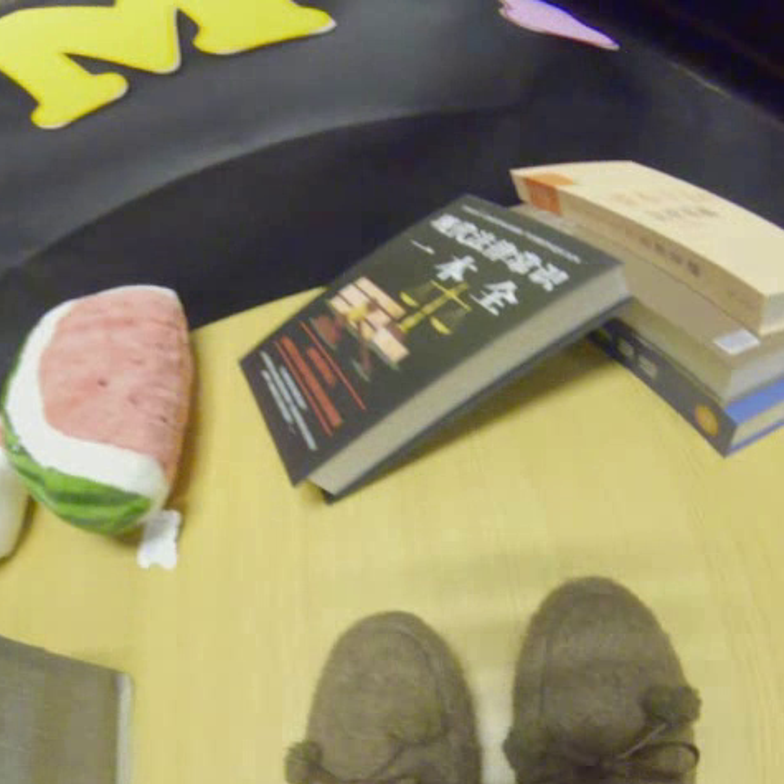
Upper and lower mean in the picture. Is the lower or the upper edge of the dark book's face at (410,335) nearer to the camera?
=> The lower edge
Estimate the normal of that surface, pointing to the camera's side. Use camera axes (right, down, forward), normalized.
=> (-0.50, -0.49, -0.72)
